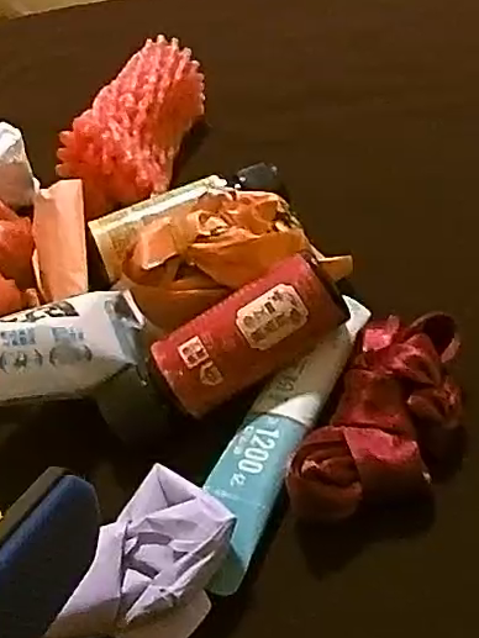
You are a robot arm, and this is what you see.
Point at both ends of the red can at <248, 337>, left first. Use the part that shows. <167, 390> and <329, 284>
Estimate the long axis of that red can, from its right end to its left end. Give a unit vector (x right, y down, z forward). [-0.84, 0.54, -0.03]
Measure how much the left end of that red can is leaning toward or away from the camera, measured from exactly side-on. toward by 2 deg
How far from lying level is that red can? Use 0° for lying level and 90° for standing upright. 12 deg
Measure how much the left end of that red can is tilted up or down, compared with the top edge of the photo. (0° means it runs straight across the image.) down by 33 deg
